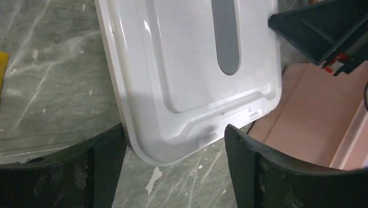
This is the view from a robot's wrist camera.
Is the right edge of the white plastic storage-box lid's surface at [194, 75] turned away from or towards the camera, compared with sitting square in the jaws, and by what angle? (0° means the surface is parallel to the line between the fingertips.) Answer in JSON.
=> {"direction": "away", "degrees": 38}
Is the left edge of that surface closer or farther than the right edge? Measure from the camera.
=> closer
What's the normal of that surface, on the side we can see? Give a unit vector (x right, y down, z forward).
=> (0.61, 0.05, -0.79)
